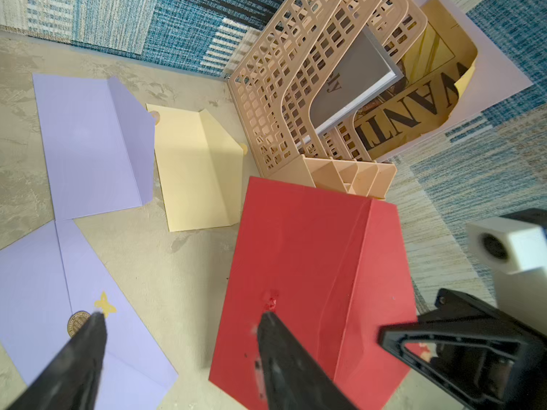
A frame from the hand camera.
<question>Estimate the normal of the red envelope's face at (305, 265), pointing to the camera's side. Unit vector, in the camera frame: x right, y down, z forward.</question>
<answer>[-0.35, -0.08, -0.93]</answer>
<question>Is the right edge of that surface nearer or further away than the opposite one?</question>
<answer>nearer</answer>
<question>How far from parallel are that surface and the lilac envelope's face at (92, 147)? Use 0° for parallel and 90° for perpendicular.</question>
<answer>68°</answer>
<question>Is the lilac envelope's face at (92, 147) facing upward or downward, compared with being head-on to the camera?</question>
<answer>upward</answer>
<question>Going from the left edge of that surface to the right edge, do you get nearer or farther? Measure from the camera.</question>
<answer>farther</answer>
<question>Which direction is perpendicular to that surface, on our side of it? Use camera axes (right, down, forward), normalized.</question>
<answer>[0.67, -0.41, -0.62]</answer>
